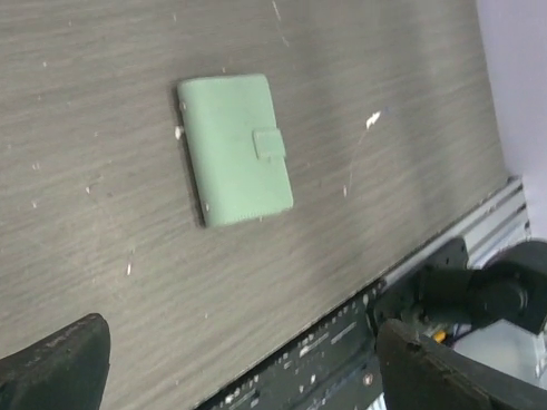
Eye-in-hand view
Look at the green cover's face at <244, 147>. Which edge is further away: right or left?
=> Right
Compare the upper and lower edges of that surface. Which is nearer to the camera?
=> Lower
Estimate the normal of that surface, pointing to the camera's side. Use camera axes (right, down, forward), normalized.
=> x=0.60, y=-0.10, z=-0.79
